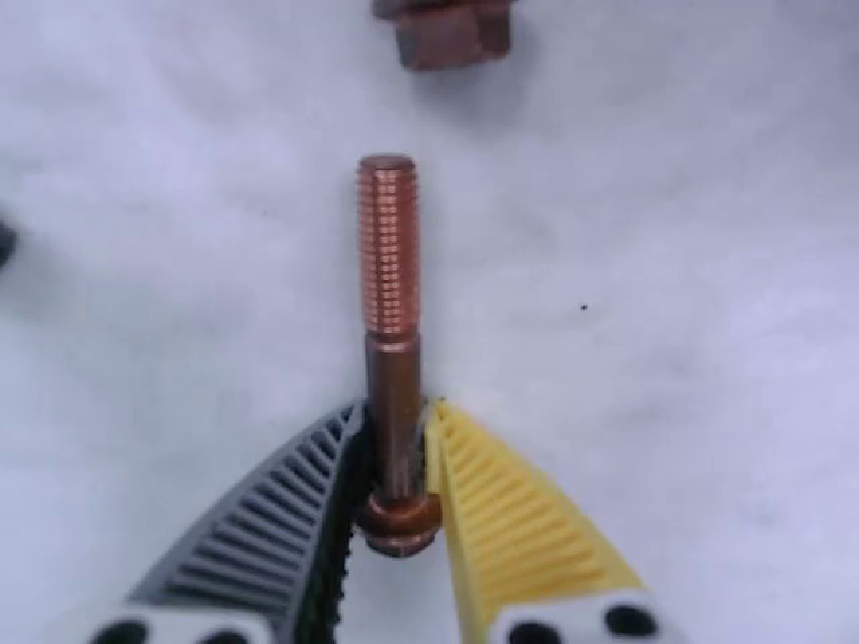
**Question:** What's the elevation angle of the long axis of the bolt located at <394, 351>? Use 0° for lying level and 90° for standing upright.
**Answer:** 6°.

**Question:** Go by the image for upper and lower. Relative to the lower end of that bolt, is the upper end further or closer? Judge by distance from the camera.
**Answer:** Closer.

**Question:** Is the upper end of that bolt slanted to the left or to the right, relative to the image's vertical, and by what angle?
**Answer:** 2° to the left.

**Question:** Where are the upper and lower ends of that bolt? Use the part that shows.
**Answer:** <387, 154> and <400, 557>

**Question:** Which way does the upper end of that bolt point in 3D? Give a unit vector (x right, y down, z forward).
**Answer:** (-0.01, -0.94, -0.34)

